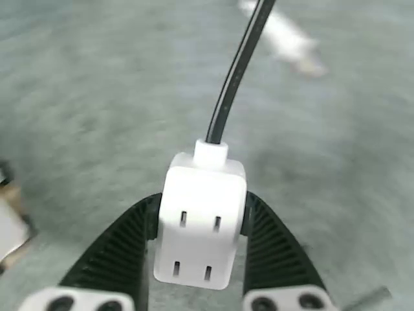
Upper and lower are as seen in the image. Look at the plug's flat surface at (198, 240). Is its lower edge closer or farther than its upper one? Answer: Farther.
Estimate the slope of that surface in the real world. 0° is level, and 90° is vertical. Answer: 8°.
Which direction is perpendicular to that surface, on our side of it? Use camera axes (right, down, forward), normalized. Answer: (-0.06, 0.29, -0.95)
